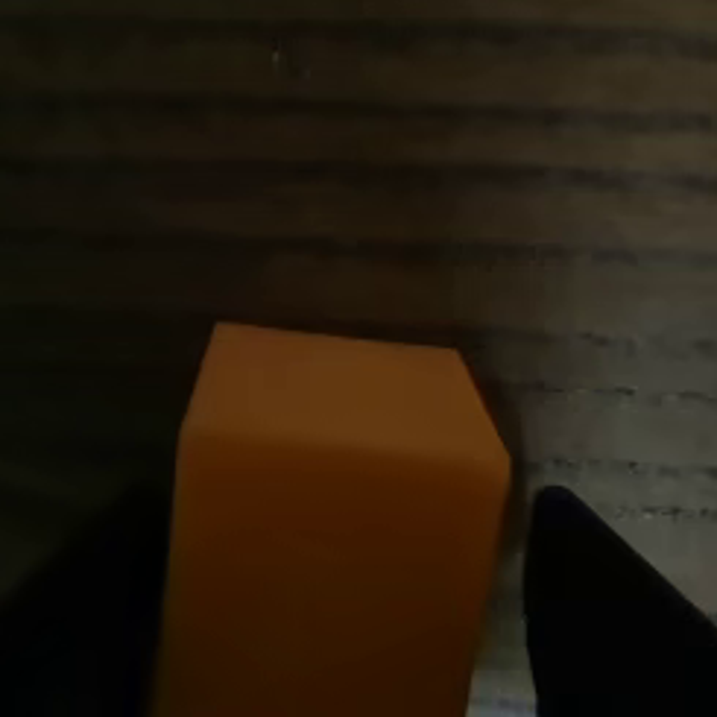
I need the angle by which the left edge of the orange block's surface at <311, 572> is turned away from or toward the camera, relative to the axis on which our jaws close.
6 degrees toward
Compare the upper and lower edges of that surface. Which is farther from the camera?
lower
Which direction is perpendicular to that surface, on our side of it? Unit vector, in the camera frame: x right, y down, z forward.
(0.06, 0.29, -0.96)
